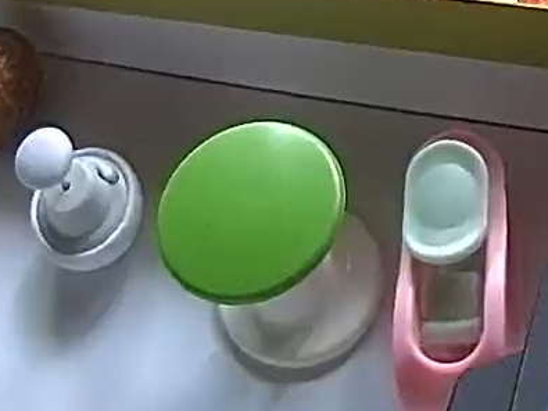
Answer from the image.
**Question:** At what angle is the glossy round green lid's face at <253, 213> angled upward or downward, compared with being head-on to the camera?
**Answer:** up by 32 deg

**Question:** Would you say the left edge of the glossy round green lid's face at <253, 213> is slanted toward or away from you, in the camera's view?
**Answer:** away

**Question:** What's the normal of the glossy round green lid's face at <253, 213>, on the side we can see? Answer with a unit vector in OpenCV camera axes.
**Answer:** [-0.34, -0.50, -0.80]

